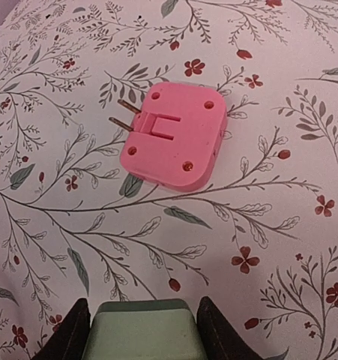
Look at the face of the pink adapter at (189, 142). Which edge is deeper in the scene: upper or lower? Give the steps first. Normal (right, down, forward): (-0.27, -0.27, -0.92)
Result: upper
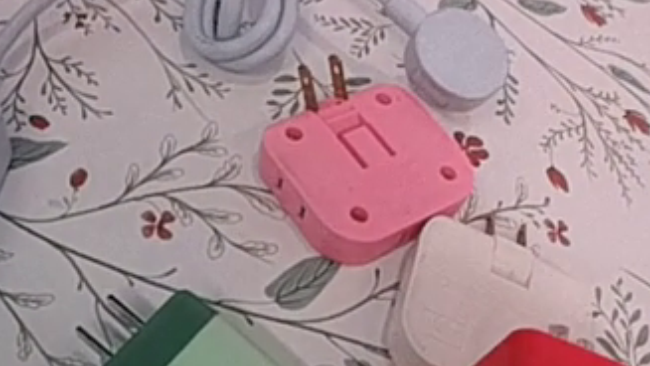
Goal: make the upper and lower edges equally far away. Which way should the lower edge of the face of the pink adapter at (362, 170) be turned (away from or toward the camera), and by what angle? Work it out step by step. Normal (right, down, forward): (0.21, -0.59, -0.78)
Result: turn it away from the camera by 38°
